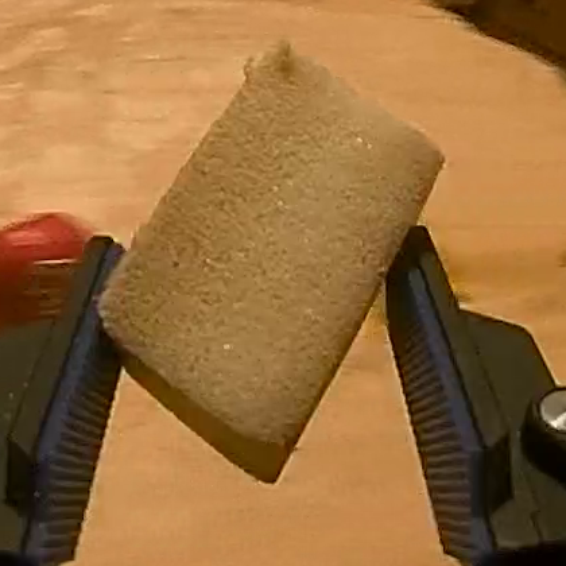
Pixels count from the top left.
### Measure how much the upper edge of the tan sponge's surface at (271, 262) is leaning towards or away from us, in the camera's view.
away from us by 23°

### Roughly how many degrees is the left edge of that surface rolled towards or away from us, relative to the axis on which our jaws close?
away from us by 3°

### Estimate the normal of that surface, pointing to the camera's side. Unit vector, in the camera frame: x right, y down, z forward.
[-0.02, -0.37, -0.93]

